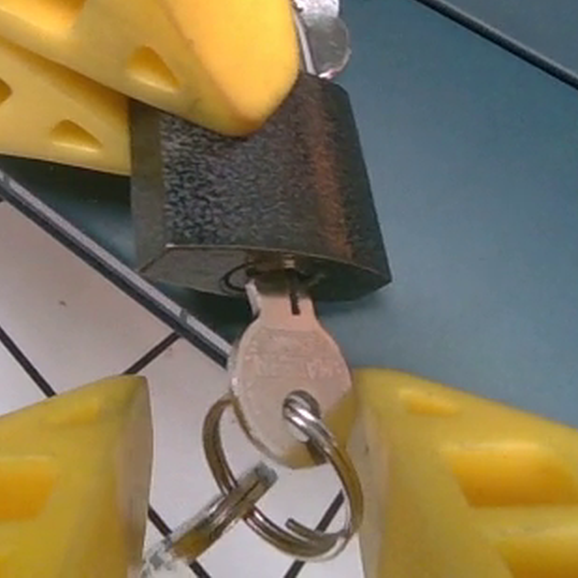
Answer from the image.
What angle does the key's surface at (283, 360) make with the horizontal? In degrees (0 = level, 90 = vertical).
31°.
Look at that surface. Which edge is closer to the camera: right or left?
The left edge.
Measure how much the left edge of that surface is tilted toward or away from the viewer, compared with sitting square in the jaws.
23° toward the viewer.
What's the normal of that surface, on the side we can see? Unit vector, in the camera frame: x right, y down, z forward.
[0.45, -0.05, -0.89]
